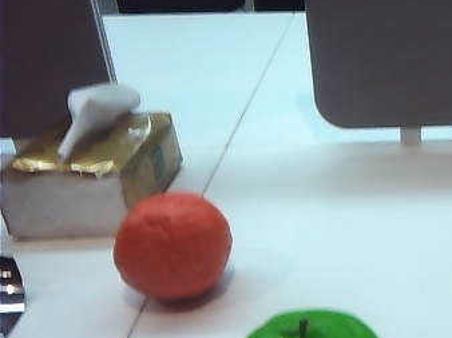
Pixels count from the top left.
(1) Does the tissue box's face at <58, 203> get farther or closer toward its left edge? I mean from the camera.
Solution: farther
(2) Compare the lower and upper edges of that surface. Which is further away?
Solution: the lower edge
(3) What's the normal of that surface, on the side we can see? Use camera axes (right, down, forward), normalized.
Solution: [-0.21, 0.39, -0.89]
